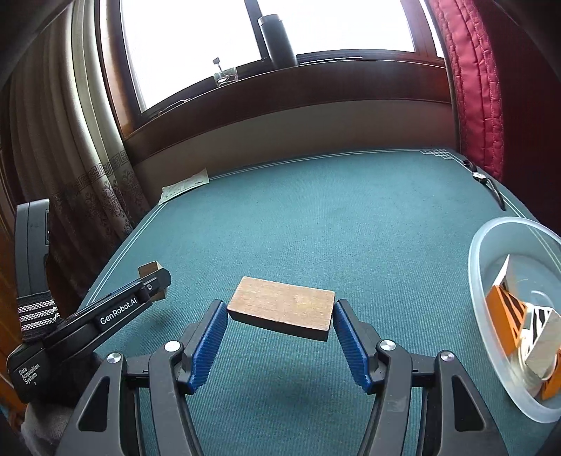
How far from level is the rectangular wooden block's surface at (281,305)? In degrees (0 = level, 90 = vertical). 8 deg.
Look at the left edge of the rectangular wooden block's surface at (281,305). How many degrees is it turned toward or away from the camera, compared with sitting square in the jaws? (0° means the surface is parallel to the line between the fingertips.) 6 deg away.
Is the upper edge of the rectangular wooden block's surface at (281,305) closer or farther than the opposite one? Farther.
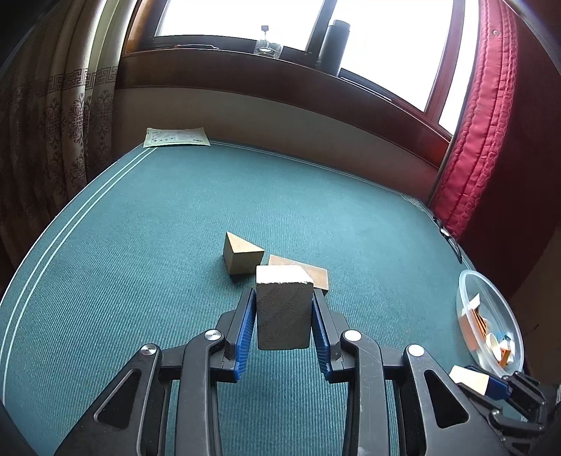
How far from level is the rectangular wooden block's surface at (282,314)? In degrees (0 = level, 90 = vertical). 56 deg.
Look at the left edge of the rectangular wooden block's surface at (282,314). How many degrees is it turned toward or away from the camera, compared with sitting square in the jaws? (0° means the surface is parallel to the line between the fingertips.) 3 deg toward.
